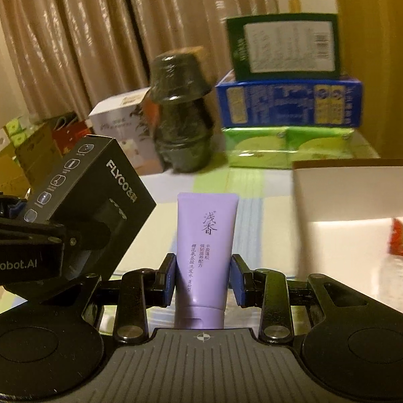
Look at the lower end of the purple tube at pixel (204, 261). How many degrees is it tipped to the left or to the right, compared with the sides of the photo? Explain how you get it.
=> Ends: lower (198, 330); upper (210, 191)
Result: To the left by 5°.
